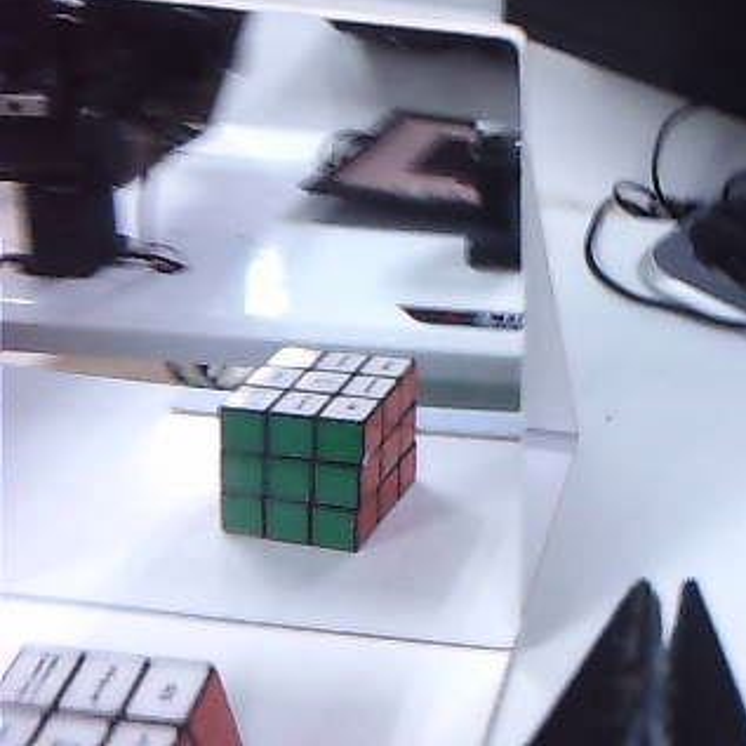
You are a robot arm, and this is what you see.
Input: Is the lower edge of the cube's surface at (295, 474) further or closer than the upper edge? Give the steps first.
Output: Normal (right, down, forward): (-0.40, 0.42, -0.81)
Result: Further.
